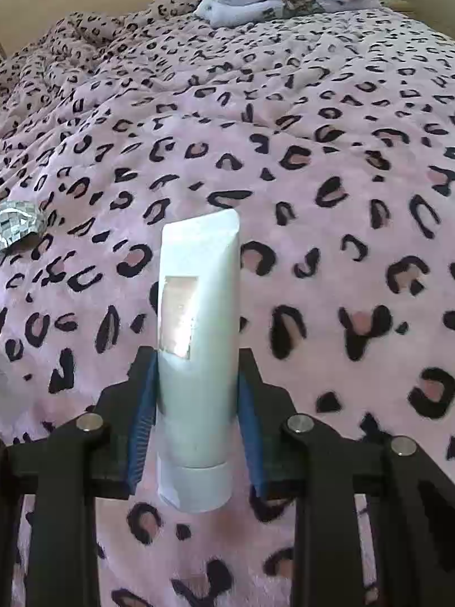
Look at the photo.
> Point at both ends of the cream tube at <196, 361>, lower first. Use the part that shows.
<191, 512> and <200, 209>
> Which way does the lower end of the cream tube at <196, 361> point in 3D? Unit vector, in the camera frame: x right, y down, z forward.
x=-0.03, y=0.99, z=0.10
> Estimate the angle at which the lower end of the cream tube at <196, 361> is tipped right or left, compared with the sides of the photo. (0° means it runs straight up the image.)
2 degrees left.
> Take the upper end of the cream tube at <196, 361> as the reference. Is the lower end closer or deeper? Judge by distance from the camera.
Deeper.
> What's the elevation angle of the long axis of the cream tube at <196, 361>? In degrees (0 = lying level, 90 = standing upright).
33 degrees.
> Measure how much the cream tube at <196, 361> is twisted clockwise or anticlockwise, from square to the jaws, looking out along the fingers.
1 degree clockwise.
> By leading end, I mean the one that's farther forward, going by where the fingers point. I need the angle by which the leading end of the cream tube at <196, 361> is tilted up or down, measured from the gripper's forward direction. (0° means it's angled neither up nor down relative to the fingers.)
74 degrees up.
